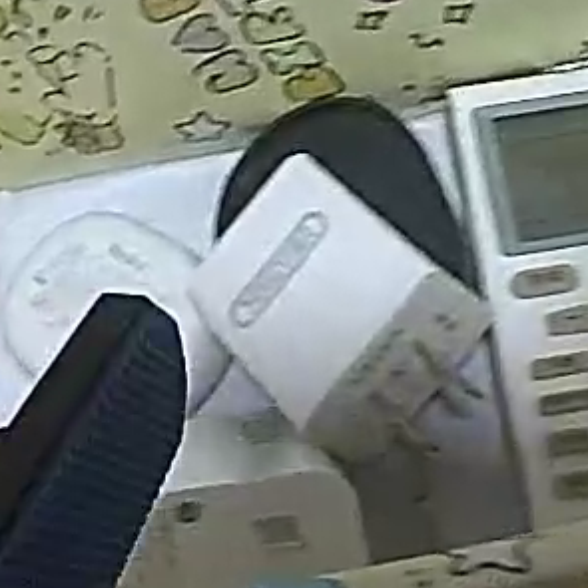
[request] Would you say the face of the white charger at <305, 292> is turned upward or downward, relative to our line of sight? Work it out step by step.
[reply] Normal (right, down, forward): (-0.54, -0.34, -0.77)
Result: upward
